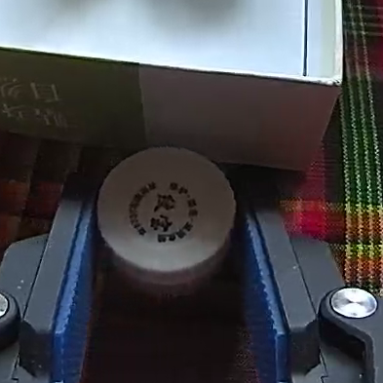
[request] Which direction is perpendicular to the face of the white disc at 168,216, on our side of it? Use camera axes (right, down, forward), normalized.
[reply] (0.01, -0.33, -0.95)
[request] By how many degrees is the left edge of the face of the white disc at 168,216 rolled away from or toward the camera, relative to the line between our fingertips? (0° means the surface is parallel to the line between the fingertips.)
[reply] 2 deg away from the camera
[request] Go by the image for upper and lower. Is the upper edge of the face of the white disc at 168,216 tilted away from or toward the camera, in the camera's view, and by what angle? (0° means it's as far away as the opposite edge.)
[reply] 17 deg away from the camera
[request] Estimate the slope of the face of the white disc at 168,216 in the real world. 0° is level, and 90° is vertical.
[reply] 6 deg
